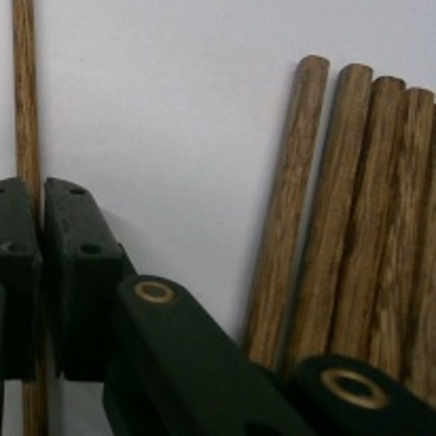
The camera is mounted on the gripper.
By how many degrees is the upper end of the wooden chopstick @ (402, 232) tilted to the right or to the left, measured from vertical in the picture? 7° to the right.
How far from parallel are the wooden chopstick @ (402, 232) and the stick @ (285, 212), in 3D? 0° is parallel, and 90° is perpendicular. 2°.
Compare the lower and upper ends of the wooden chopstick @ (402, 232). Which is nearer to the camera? The lower end.
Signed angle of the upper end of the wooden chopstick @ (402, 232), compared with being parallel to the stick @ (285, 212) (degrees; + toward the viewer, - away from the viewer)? -1
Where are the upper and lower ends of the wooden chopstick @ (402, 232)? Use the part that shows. (420, 90) and (385, 376)
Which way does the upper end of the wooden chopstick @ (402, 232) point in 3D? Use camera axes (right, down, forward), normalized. [0.24, -0.87, 0.44]
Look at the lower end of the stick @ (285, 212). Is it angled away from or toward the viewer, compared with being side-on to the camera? Toward the viewer.
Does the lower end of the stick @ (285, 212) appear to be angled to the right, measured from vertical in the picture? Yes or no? No.
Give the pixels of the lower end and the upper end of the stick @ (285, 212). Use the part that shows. (256, 363) and (313, 58)
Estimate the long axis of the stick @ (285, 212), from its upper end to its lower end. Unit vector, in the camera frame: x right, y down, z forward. [-0.21, 0.88, -0.43]
